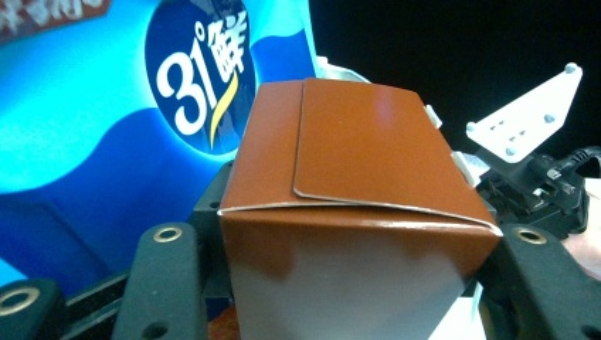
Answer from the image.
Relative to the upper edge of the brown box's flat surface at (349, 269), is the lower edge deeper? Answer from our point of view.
Yes
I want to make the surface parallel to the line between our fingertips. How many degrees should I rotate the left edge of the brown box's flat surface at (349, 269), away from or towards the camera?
Turn it 2 degrees towards the camera
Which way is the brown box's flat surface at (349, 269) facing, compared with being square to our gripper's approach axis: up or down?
Down
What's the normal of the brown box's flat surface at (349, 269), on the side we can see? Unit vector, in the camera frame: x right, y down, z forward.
[-0.04, 0.59, -0.80]
